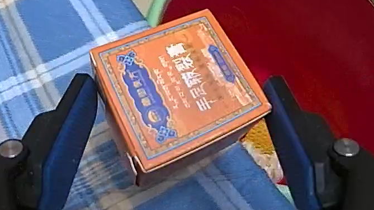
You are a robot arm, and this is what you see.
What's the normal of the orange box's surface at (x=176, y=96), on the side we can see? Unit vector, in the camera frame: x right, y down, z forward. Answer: x=0.13, y=-0.33, z=-0.94
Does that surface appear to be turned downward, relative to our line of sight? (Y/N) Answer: N
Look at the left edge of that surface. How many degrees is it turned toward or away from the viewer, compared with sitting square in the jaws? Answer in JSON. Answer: {"direction": "toward", "degrees": 6}
